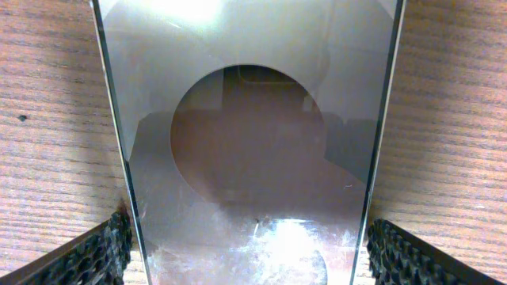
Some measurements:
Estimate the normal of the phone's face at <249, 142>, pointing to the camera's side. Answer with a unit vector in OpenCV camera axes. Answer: (0.00, 0.33, -0.94)
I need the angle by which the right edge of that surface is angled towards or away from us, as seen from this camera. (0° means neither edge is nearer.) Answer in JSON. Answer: {"direction": "towards", "degrees": 1}
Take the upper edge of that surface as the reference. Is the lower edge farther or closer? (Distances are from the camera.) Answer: farther
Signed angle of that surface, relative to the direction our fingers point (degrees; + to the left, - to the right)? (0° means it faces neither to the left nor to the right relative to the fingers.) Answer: -1
